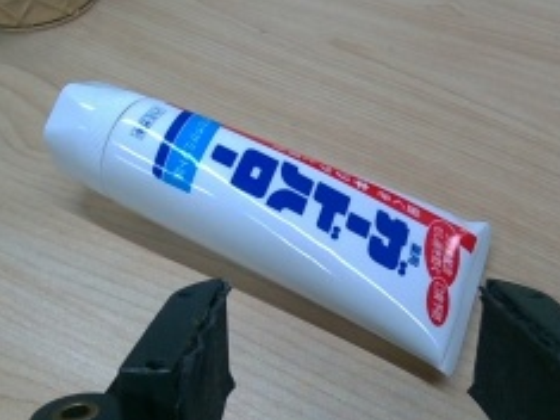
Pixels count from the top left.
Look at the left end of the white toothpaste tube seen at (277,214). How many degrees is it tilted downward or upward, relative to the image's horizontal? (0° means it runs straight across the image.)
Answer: 25° up
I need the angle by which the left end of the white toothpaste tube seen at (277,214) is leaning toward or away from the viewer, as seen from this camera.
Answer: 12° away
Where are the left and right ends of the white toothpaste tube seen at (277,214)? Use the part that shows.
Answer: (52,110) and (483,309)
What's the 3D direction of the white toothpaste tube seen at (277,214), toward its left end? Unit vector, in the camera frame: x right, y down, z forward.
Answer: (-0.90, -0.41, 0.17)
